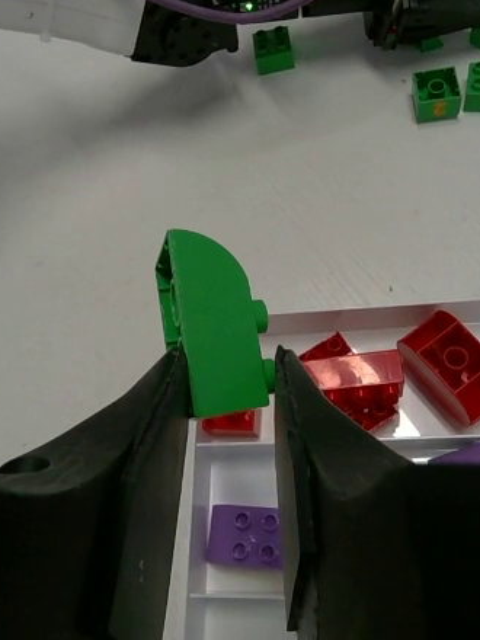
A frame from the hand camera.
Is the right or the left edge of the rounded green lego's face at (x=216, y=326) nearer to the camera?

Left

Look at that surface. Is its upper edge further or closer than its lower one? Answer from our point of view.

Further

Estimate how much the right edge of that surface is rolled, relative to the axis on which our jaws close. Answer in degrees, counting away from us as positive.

16

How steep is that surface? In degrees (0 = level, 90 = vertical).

28 degrees

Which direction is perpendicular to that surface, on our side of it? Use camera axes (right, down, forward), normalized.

(0.25, -0.26, -0.93)

